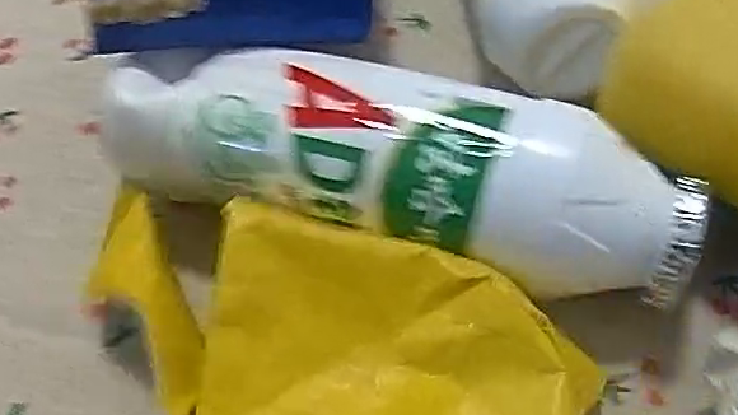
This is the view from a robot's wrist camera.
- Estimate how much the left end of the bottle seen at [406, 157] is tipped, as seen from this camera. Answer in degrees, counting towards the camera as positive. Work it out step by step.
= Ends: left [103, 105]; right [702, 243]
Axis, right to left (right, down, forward): x=-0.95, y=-0.23, z=0.22
Result: -13
